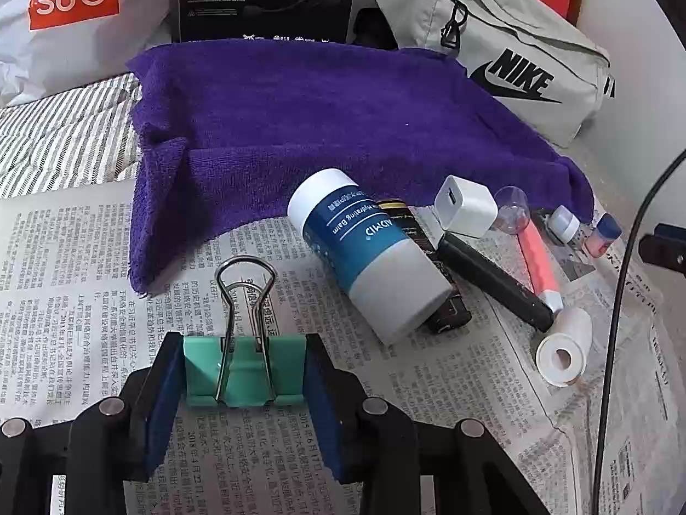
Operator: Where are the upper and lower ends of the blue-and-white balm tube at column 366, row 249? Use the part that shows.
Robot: column 307, row 178 and column 420, row 323
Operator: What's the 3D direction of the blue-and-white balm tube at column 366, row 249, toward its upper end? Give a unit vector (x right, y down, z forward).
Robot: (-0.56, -0.74, 0.38)
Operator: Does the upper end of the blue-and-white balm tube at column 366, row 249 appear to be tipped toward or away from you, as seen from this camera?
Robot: Away from me.
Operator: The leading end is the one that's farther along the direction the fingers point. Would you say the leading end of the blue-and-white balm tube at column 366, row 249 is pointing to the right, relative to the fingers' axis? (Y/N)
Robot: N
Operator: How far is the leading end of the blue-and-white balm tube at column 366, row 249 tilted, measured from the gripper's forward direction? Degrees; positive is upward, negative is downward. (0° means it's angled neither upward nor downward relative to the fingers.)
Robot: 38
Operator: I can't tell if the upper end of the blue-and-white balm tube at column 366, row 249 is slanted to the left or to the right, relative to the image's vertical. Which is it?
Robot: To the left.
